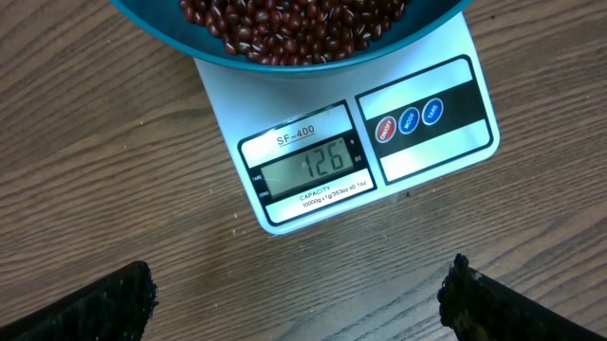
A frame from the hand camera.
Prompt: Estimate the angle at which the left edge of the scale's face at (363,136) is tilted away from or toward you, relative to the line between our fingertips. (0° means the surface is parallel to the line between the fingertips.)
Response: 0 degrees

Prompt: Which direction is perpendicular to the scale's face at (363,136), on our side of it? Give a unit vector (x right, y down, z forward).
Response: (-0.01, 0.13, -0.99)

